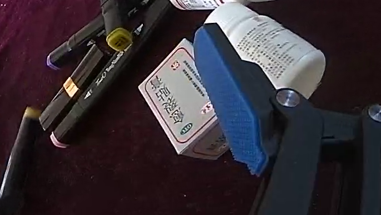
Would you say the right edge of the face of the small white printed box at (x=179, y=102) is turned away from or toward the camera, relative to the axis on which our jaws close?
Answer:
Toward.
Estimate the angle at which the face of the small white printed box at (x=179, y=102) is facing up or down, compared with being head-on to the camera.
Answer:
16° up.
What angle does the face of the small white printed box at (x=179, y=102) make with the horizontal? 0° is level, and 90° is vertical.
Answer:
3°.
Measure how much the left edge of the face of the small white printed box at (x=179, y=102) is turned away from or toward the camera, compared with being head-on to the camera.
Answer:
33° away.
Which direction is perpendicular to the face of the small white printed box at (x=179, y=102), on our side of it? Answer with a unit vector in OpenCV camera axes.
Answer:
x=-0.50, y=-0.22, z=-0.84
